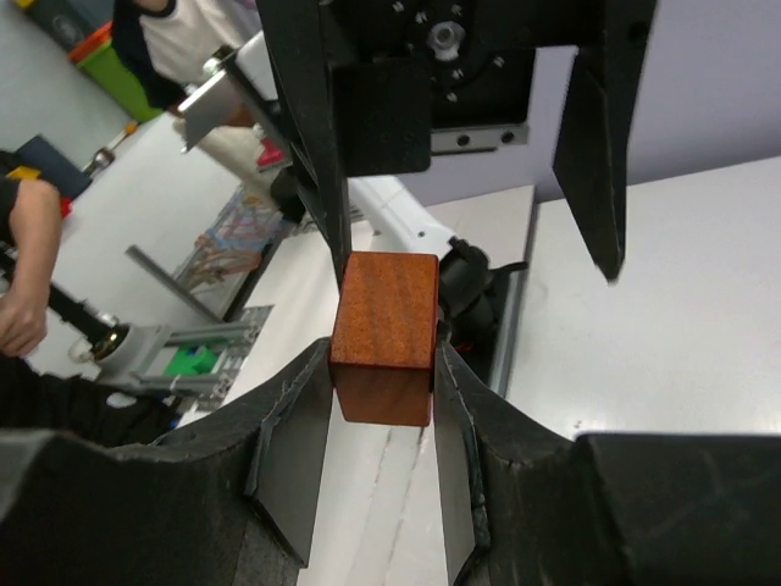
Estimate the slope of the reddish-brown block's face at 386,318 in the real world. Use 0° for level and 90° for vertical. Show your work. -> Normal (right, down, forward): [-0.03, -0.60, -0.80]
Up: [-0.47, -0.63, -0.62]
Result: 27 degrees
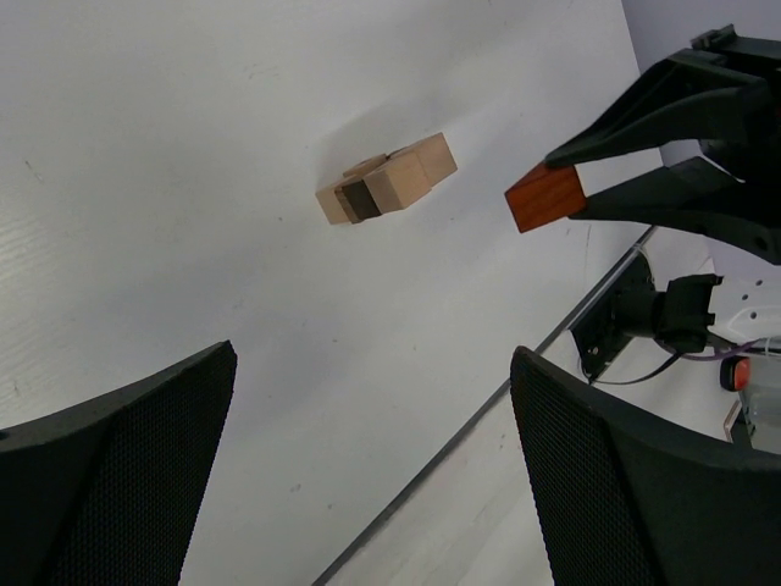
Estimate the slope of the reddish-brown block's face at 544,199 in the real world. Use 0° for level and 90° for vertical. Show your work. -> Normal (right, down, forward): [-0.15, 0.46, -0.88]
Up: [0.57, 0.03, -0.82]
Result: 50 degrees
